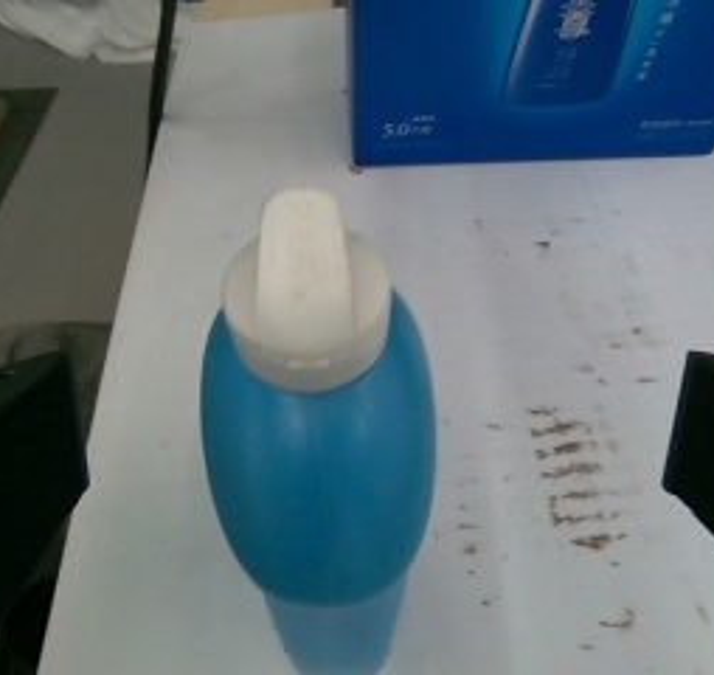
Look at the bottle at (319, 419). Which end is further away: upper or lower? Lower
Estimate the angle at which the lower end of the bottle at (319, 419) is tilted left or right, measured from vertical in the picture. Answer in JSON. {"direction": "right", "degrees": 2}
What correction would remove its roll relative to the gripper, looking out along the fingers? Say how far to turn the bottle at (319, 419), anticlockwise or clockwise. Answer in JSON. {"turn": "clockwise", "degrees": 3}
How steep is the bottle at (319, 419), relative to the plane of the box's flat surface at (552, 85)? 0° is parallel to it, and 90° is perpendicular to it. 38 deg
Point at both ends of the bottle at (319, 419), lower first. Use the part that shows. (330, 673) and (310, 189)
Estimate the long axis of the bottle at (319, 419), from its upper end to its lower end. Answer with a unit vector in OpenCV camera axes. [0.02, 0.96, 0.28]
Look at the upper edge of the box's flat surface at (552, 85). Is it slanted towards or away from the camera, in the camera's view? Towards
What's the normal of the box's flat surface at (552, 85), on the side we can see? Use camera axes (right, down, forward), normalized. [0.04, 0.81, -0.58]
